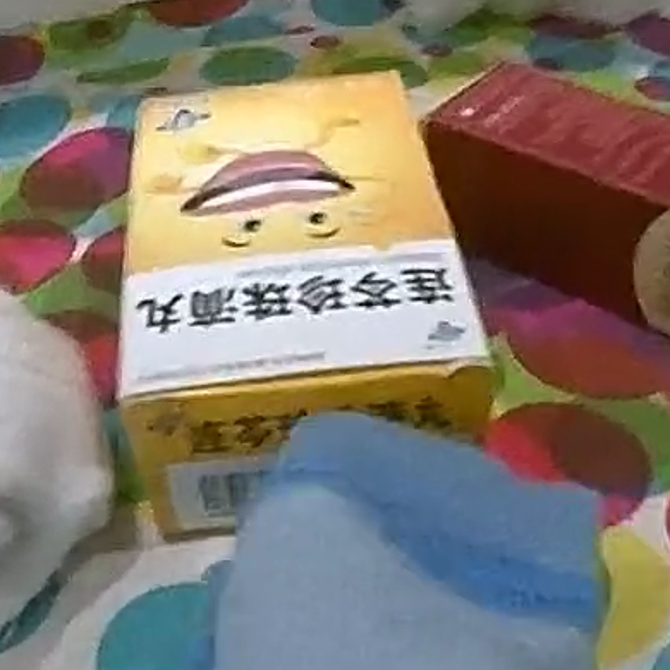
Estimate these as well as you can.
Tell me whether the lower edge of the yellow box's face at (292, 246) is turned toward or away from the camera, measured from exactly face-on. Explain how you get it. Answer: Normal (right, down, forward): x=-0.05, y=-0.75, z=-0.66
Result: Toward the camera
